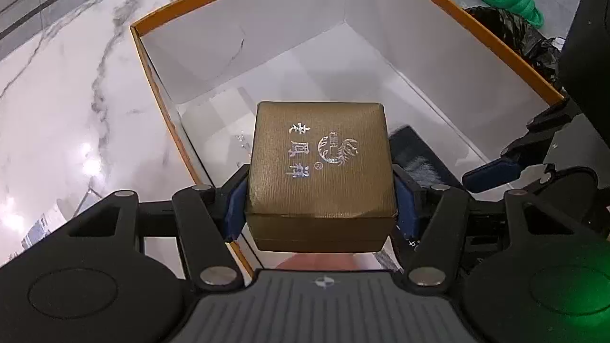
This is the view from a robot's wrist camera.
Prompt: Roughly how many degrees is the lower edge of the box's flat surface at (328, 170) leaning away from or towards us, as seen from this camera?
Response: 28 degrees towards us.

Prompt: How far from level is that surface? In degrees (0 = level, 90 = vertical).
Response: 5 degrees.

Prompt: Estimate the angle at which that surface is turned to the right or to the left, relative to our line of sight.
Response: 4 degrees to the right.

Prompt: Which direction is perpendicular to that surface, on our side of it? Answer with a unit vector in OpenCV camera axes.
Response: (0.00, -0.46, -0.89)

